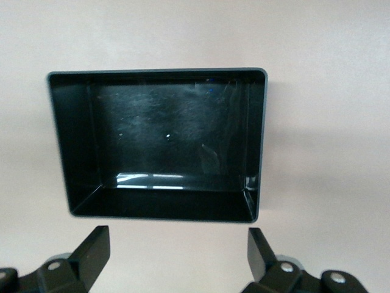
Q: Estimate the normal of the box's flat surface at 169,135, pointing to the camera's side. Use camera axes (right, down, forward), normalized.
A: (-0.08, 0.25, -0.96)
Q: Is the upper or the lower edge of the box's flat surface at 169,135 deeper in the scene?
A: Lower
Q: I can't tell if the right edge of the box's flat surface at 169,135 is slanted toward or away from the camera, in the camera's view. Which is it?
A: Toward
